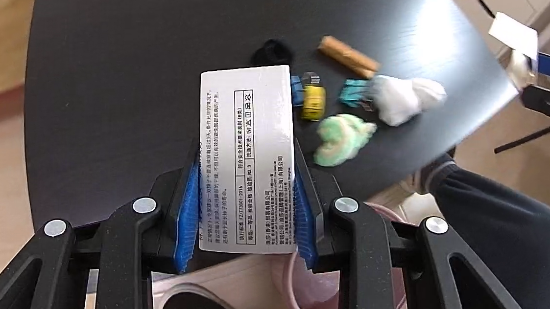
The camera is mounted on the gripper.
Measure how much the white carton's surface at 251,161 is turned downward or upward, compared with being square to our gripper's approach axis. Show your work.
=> Normal (right, down, forward): [-0.05, -0.02, -1.00]
Fingers: [-0.10, -0.51, 0.86]
Result: Up by 32 degrees
